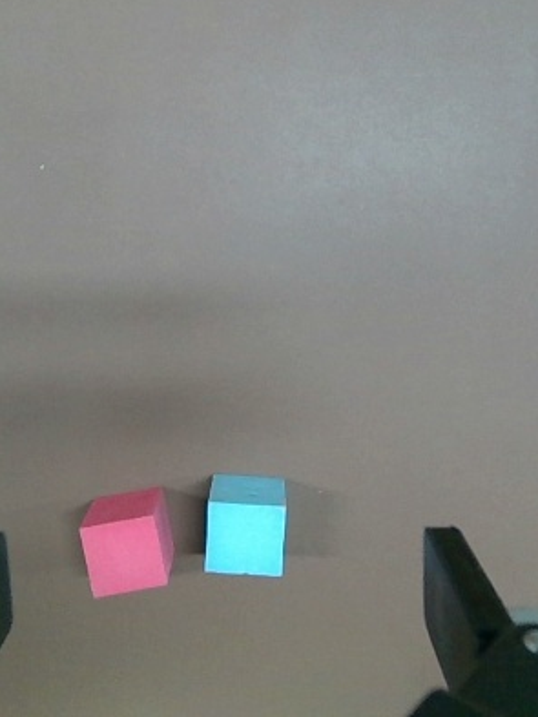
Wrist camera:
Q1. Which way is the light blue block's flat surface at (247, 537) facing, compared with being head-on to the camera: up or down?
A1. down

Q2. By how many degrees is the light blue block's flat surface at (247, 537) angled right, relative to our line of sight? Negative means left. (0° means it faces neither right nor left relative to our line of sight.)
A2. -1

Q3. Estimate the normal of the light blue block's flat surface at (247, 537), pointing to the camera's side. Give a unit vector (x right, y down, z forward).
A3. [0.01, 0.18, -0.98]

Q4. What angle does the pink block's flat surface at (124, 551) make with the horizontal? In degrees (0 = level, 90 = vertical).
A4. 1 degree

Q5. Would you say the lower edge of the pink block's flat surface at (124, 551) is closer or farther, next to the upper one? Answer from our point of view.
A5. farther

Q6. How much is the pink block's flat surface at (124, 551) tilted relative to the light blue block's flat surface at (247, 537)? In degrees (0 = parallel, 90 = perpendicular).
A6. 2 degrees

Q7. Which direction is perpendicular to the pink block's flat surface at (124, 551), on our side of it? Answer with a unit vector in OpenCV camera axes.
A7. [0.03, 0.21, -0.98]

